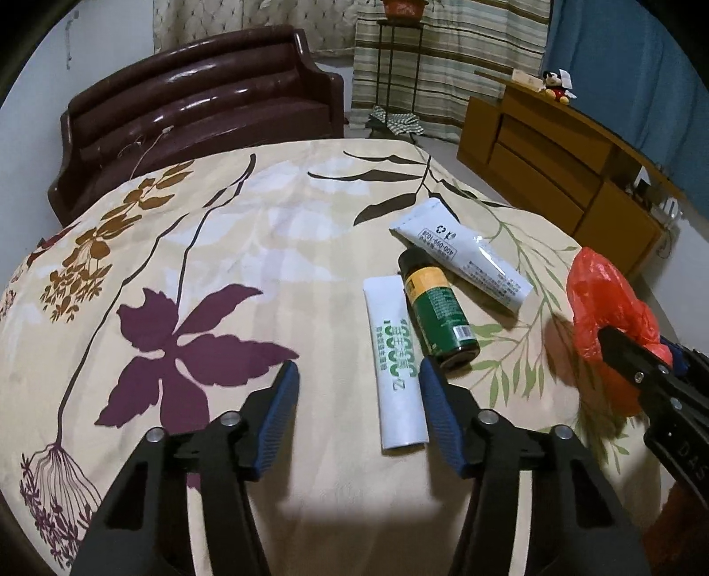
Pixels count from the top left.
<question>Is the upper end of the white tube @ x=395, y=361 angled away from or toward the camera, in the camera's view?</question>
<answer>away</answer>
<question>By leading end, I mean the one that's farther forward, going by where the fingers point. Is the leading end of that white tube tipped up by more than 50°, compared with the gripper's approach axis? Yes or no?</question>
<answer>no</answer>
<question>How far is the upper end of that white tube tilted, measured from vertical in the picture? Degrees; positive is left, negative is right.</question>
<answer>8</answer>
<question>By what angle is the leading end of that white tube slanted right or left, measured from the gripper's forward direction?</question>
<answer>3° left</answer>
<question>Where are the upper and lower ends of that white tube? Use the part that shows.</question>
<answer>x=382, y=276 and x=405, y=447</answer>
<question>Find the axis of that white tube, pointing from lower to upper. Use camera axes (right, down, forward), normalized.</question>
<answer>x=-0.03, y=-0.70, z=0.71</answer>
